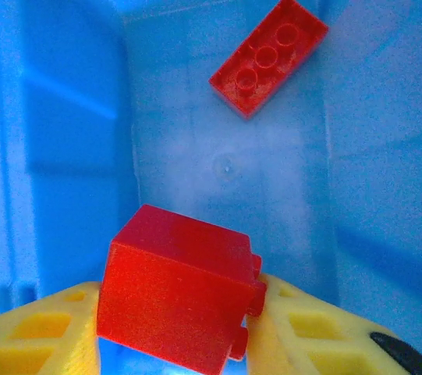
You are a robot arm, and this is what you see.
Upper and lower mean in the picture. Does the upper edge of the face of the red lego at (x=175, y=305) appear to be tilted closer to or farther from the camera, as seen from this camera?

closer

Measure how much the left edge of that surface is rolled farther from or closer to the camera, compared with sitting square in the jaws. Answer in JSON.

{"direction": "farther", "degrees": 7}

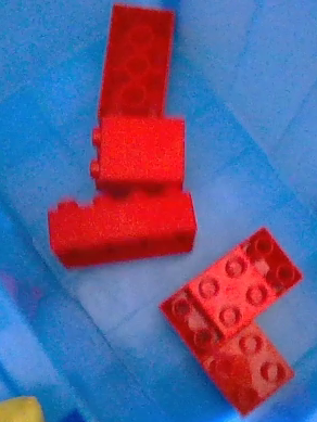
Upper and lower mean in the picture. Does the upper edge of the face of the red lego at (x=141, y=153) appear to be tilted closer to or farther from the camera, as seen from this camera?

farther

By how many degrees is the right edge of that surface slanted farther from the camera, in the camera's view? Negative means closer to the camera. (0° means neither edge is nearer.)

-3

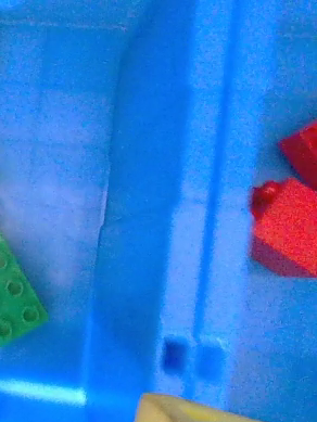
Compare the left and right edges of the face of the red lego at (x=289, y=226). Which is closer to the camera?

left

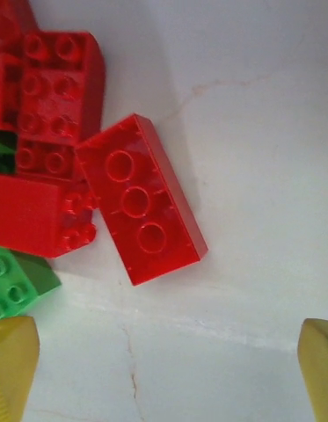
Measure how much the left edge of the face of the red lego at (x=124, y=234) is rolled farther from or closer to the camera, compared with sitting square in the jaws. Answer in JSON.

{"direction": "farther", "degrees": 14}

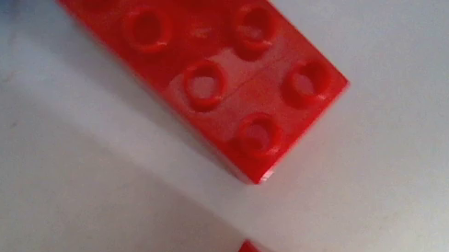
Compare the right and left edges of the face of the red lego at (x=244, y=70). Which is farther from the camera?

right

